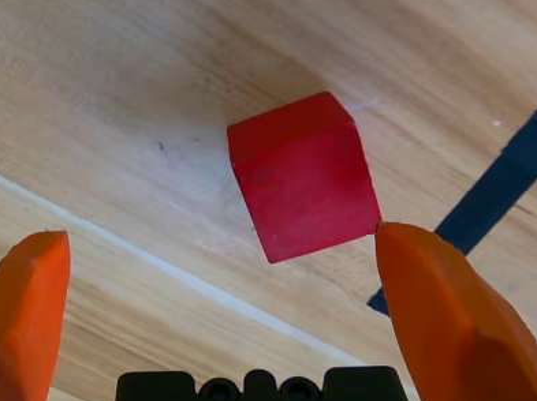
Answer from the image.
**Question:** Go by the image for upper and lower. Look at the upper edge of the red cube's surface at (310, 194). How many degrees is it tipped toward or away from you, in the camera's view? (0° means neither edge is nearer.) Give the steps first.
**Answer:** Normal (right, down, forward): (0.09, 0.40, -0.91)
Result: Toward me by 23 degrees

